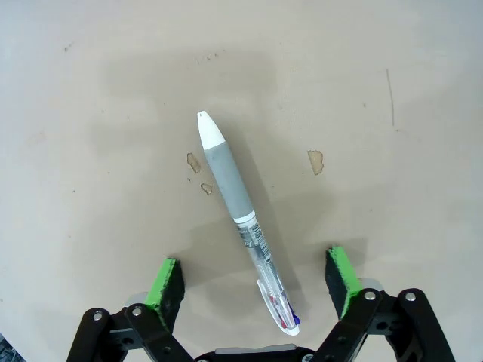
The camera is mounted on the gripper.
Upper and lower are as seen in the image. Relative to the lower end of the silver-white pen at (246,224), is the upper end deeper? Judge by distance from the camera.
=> no
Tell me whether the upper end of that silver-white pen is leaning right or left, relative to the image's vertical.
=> left
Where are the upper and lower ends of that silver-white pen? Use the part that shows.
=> (201,111) and (291,336)
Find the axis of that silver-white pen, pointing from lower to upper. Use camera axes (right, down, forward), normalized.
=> (-0.34, -0.89, -0.30)
